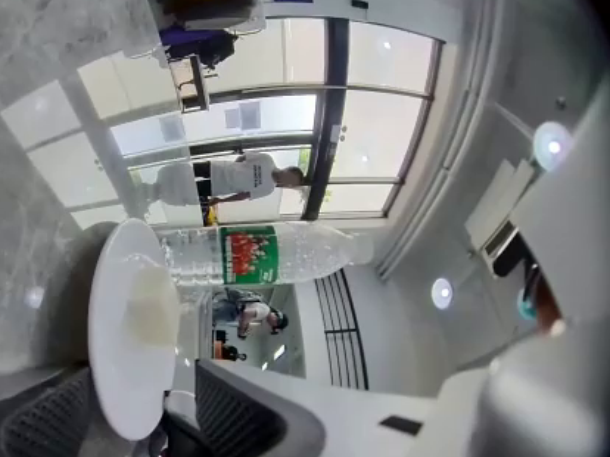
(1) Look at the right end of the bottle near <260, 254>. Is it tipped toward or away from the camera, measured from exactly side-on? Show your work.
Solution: Ends: right <372, 249>; left <160, 257>
Axis, left to right (right, down, forward): (0.93, -0.04, 0.38)
Result: Away
